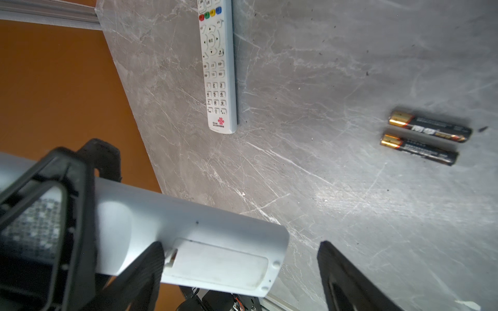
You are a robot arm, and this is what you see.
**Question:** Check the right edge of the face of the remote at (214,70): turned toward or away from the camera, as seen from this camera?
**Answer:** toward

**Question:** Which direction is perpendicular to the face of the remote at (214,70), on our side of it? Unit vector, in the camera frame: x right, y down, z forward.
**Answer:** [-0.62, 0.30, -0.73]

